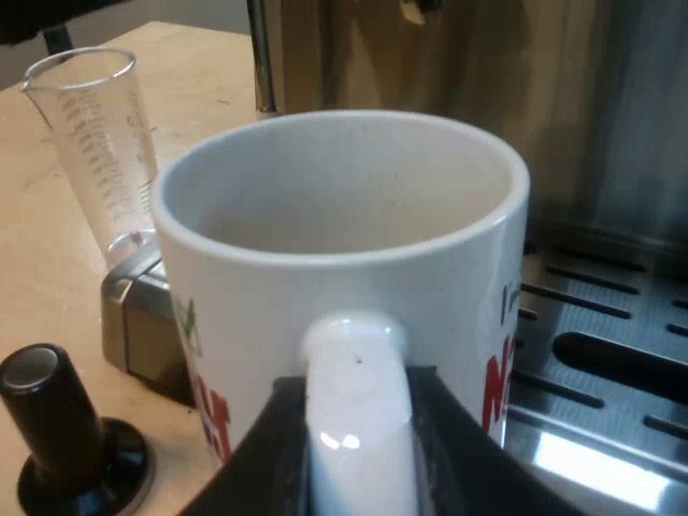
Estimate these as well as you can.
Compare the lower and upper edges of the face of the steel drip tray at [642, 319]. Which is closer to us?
lower
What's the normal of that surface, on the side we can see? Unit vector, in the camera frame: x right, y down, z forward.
[-0.06, -0.80, -0.60]
